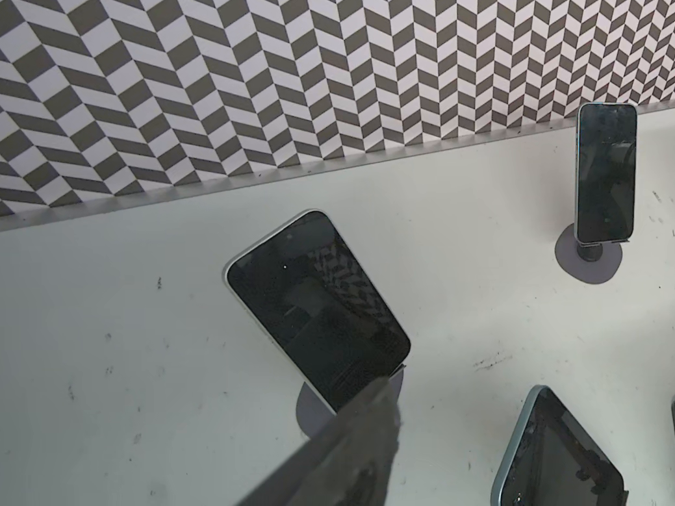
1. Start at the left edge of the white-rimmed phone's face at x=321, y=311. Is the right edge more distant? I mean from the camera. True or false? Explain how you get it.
Normal (right, down, forward): [0.40, 0.12, -0.91]
Result: True.
